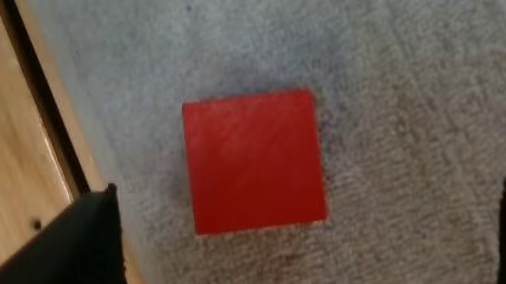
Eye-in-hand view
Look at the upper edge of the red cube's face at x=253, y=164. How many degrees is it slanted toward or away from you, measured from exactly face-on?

4 degrees toward.

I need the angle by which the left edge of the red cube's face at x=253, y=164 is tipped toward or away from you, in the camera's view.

3 degrees away.

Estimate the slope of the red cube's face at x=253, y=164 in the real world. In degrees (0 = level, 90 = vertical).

1 degree.

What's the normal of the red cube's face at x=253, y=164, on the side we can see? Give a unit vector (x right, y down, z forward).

(-0.05, 0.04, -1.00)

